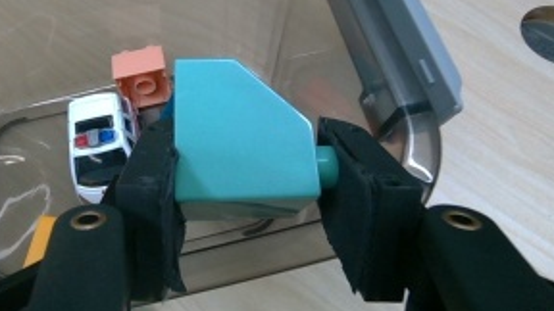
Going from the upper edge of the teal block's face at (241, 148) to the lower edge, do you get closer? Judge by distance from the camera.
Yes.
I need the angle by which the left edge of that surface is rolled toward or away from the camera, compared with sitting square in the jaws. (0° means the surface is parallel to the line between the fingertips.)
1 degree away.
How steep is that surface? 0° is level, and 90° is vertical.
3 degrees.
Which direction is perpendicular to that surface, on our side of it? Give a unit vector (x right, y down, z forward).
x=0.12, y=-0.33, z=-0.94
